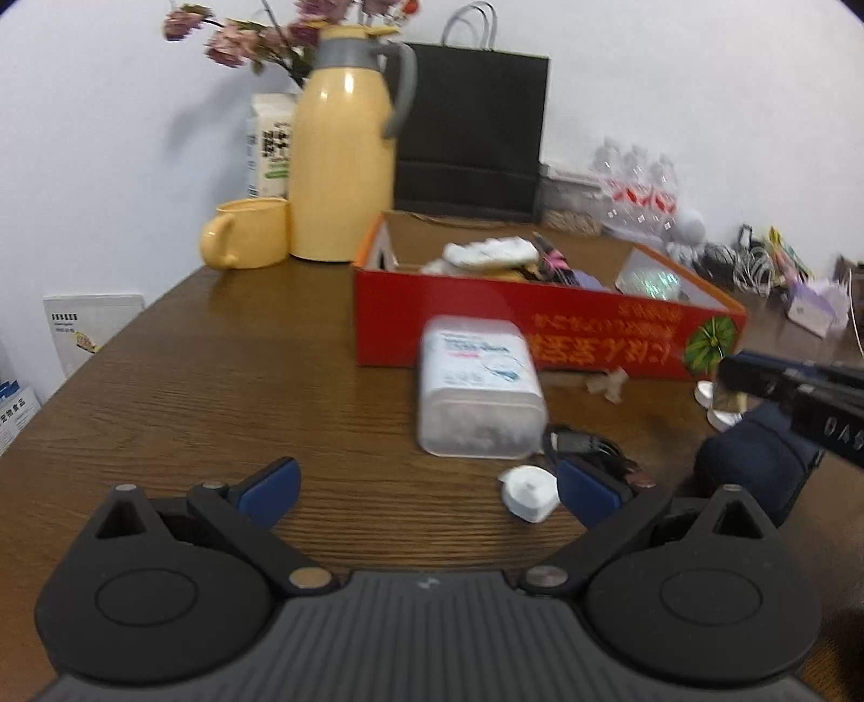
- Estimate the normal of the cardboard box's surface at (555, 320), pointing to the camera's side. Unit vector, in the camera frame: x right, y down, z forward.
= (0.04, 0.53, -0.85)
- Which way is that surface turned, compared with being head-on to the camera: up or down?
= down
